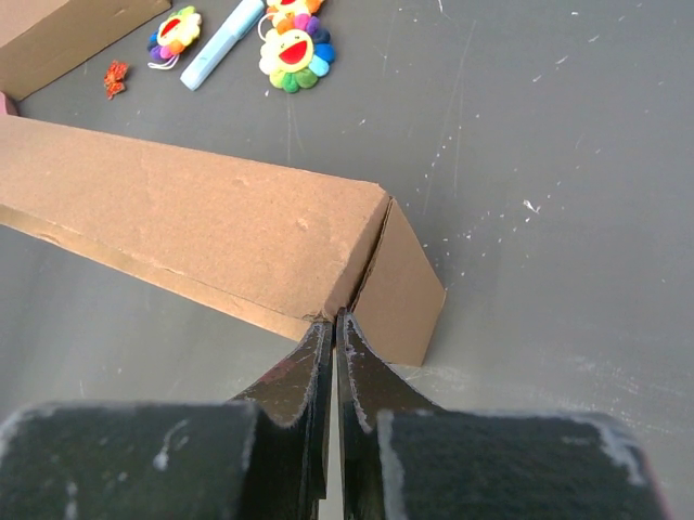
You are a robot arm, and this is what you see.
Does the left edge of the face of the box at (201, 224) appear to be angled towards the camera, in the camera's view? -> no
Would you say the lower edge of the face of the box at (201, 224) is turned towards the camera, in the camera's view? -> yes
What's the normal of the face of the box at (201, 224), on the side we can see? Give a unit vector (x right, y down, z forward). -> [-0.24, -0.47, -0.85]
